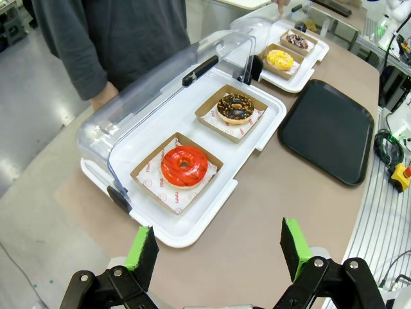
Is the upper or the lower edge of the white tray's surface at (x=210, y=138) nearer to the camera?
Lower
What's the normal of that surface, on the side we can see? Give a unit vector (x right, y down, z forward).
x=0.04, y=-0.54, z=-0.84
